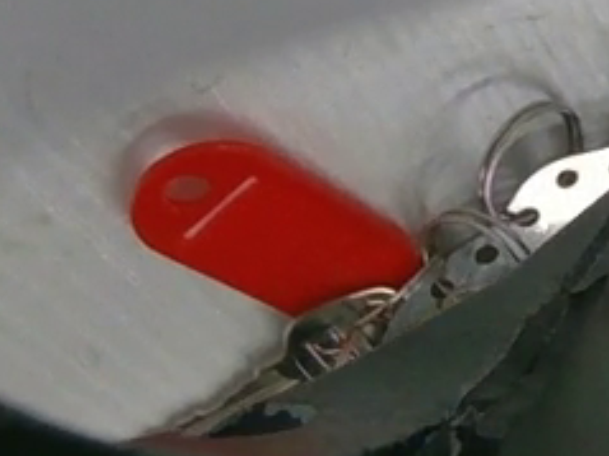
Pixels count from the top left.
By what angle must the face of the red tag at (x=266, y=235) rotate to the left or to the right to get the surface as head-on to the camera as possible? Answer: Turn it to the left by 6°.
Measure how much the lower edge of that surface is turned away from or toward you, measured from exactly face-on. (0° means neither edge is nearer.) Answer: Away from me by 36°.
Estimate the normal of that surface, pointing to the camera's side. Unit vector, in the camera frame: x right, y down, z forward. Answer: (0.11, 0.58, -0.81)
